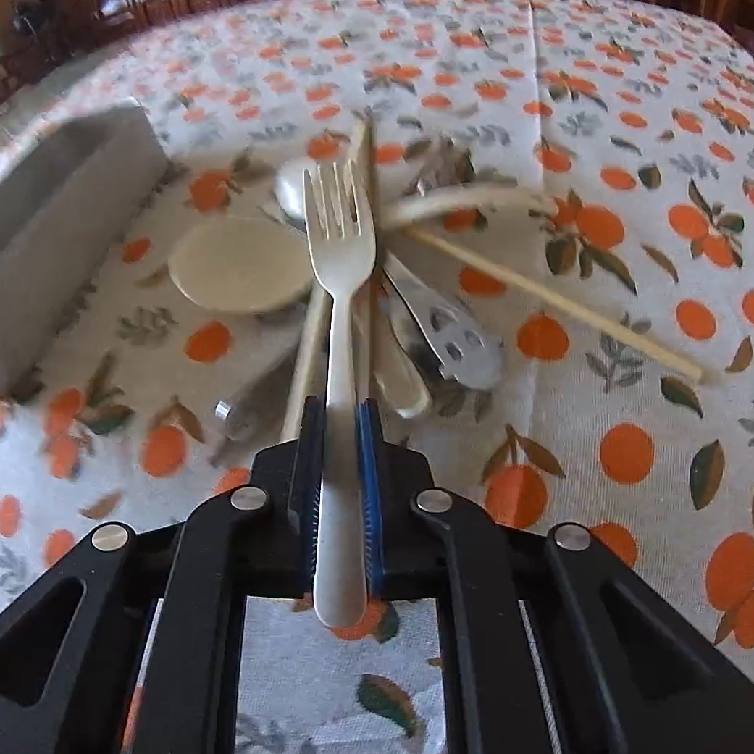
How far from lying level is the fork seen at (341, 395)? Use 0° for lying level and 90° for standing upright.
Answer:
1°.
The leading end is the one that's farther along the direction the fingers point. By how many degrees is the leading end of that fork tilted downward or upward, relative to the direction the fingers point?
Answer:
Up by 35°.
